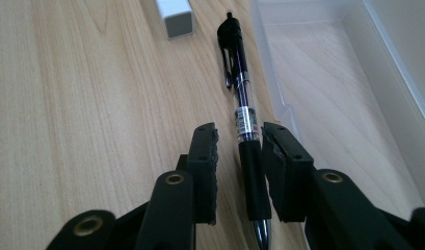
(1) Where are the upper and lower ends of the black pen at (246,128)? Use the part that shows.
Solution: (226,13) and (266,248)
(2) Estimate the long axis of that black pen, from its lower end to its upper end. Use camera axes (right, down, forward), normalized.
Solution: [-0.10, -0.93, 0.36]
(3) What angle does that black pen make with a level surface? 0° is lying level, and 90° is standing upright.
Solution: 1 degree
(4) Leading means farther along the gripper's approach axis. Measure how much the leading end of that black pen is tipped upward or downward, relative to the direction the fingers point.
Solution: 51 degrees upward
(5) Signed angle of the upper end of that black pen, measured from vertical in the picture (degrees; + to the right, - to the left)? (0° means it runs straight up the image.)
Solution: -9
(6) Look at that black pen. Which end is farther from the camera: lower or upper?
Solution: the upper end
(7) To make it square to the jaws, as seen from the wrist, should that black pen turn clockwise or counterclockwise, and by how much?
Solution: turn it 9 degrees clockwise
